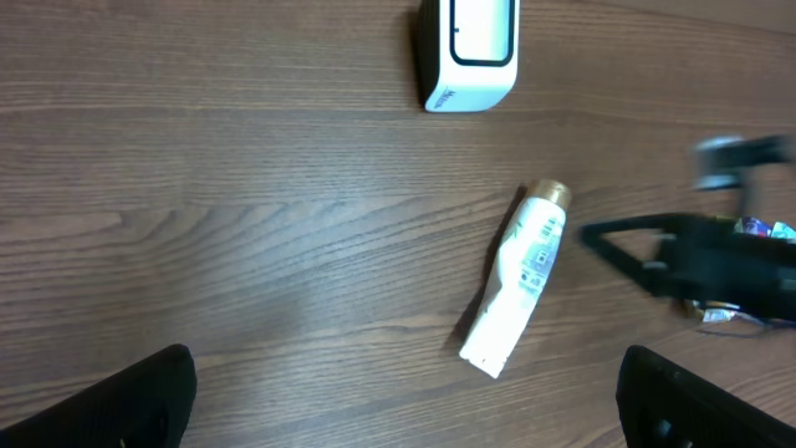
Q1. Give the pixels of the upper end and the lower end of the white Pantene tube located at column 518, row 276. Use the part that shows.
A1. column 555, row 181 and column 480, row 371

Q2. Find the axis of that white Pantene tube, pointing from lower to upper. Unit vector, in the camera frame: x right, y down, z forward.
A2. (0.42, -0.88, 0.23)

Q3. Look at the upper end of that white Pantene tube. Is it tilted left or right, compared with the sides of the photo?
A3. right

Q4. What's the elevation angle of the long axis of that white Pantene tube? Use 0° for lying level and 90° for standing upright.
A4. 2°

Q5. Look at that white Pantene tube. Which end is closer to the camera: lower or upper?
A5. the lower end

